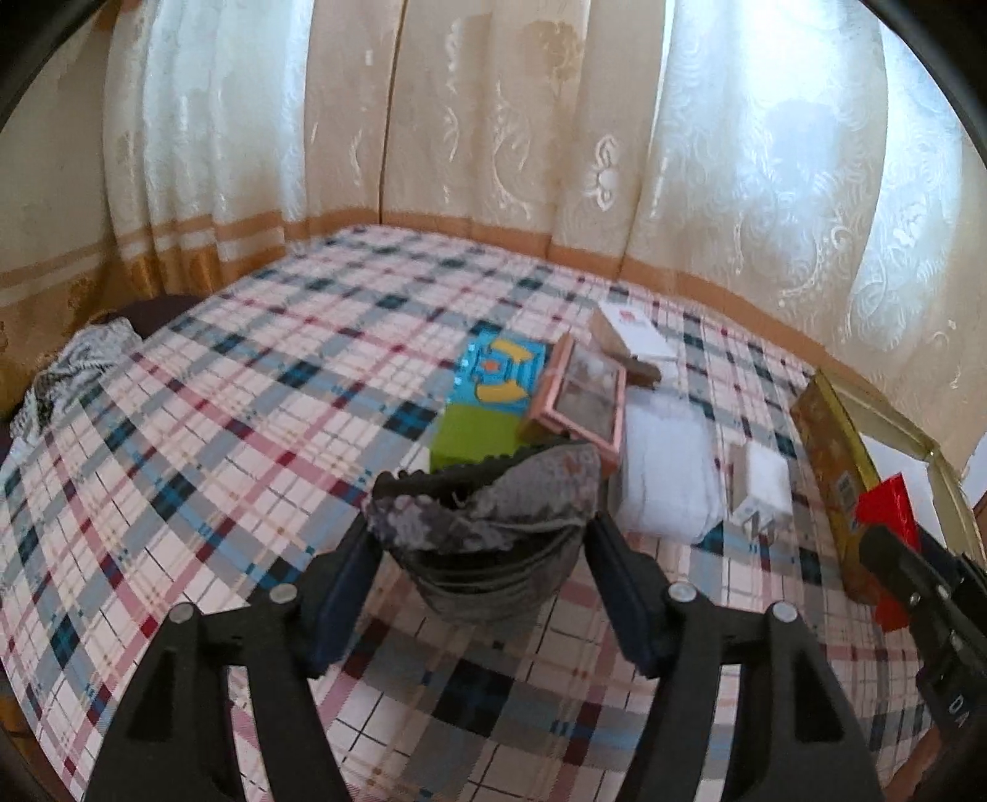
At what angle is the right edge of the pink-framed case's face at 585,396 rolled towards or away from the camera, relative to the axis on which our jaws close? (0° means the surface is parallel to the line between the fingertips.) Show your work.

Normal (right, down, forward): x=0.38, y=-0.65, z=-0.66
Line between the fingertips: x=1.00, y=0.01, z=0.04
Result: away by 20 deg

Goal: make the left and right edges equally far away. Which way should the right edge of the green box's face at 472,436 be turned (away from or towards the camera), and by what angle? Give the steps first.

Normal (right, down, forward): x=0.11, y=-0.72, z=-0.69
Result: turn it towards the camera by 5 deg

